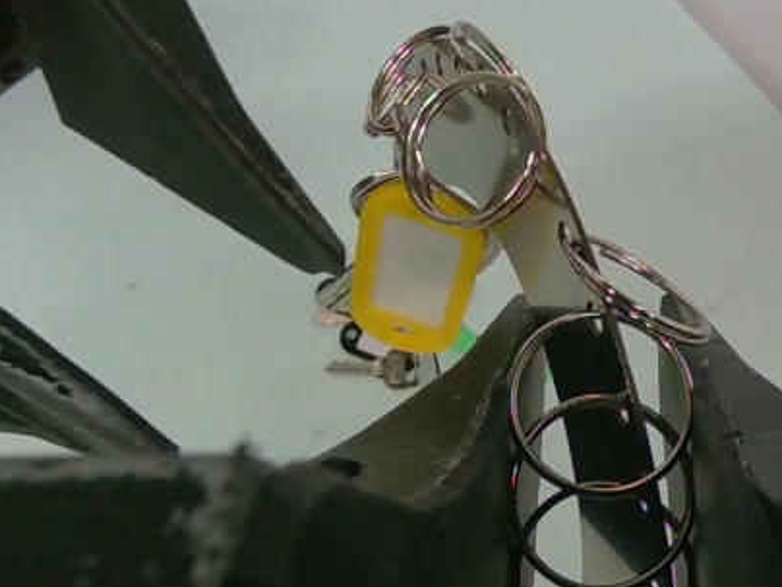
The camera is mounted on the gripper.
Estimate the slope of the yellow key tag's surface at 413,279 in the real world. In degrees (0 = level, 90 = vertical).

83°

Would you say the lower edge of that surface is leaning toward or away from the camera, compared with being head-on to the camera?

away from the camera

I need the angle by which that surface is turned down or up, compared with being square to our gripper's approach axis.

7° up

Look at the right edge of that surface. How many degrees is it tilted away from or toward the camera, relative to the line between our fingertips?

8° toward the camera

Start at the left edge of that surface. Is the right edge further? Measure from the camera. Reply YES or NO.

NO

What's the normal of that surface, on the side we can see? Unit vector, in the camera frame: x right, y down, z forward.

x=-0.31, y=0.74, z=-0.59

